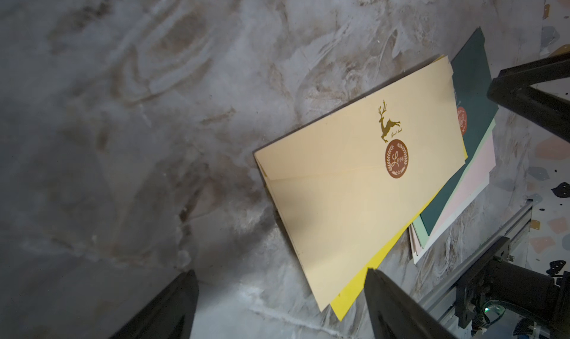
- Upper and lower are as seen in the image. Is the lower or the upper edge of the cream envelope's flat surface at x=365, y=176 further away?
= lower
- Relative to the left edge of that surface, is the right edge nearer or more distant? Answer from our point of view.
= more distant
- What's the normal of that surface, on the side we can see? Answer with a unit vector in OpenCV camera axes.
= [0.49, 0.09, -0.87]
